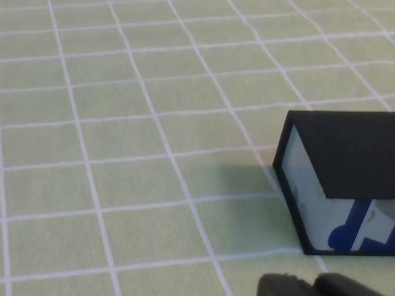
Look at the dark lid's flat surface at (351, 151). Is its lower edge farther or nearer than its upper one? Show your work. Normal (right, down, forward): x=0.14, y=-0.73, z=-0.67
Result: nearer
